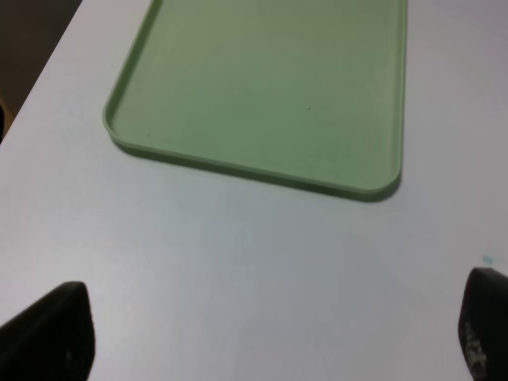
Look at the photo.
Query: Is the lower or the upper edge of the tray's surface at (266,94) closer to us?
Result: lower
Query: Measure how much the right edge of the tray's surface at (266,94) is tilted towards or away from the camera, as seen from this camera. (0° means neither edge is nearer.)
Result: away by 7°
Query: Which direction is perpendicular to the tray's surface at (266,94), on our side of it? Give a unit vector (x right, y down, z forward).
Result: [0.07, -0.51, -0.86]
